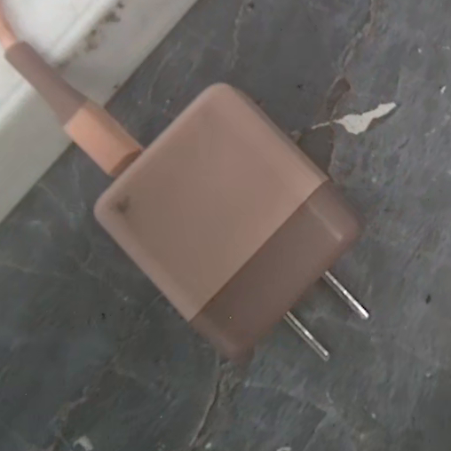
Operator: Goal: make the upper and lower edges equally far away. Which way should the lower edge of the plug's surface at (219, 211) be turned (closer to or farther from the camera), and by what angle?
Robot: turn it 1 degree closer to the camera
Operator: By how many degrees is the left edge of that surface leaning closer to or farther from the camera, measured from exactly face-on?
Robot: 14 degrees farther
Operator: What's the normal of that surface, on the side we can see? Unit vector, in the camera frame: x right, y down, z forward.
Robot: [-0.23, 0.05, -0.97]
